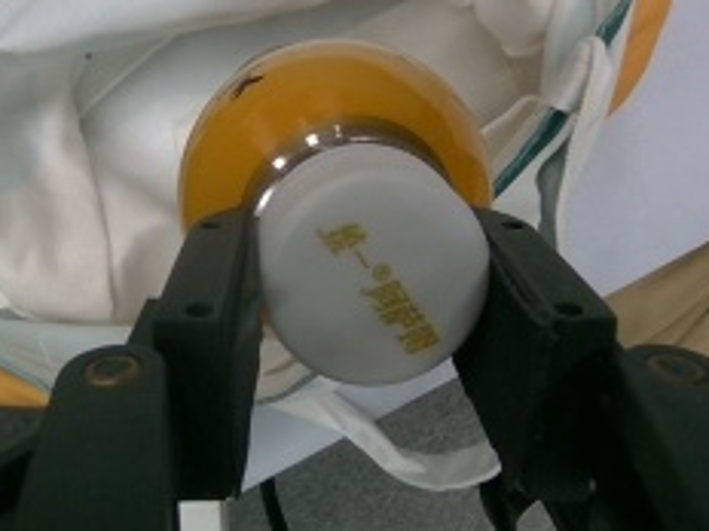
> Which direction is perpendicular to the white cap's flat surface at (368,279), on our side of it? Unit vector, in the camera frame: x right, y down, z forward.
[0.06, 0.29, -0.96]
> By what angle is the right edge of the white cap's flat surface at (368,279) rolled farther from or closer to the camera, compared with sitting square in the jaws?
1° closer
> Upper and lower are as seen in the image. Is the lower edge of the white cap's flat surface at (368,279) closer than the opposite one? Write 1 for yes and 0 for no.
0
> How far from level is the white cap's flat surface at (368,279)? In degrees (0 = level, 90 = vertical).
5°
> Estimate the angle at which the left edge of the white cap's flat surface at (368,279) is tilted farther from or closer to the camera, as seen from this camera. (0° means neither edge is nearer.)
5° closer
